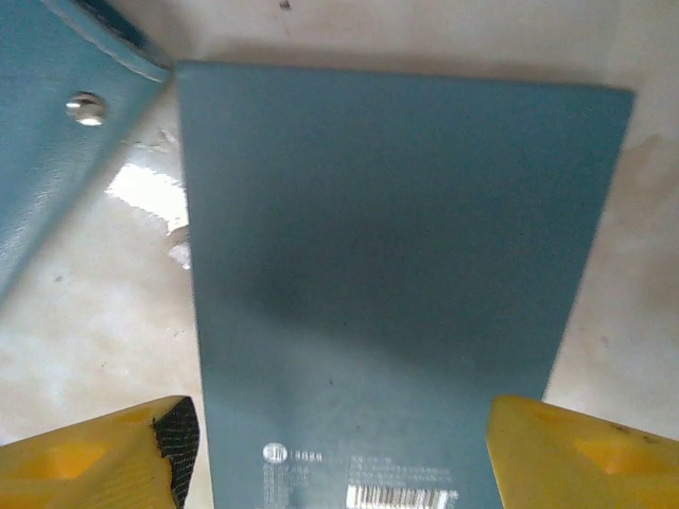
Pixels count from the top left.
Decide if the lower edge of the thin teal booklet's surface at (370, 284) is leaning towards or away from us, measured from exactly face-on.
Away from us
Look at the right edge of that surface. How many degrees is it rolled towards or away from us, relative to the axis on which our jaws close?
2 degrees towards us
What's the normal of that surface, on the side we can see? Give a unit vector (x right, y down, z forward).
[-0.03, 0.35, -0.94]
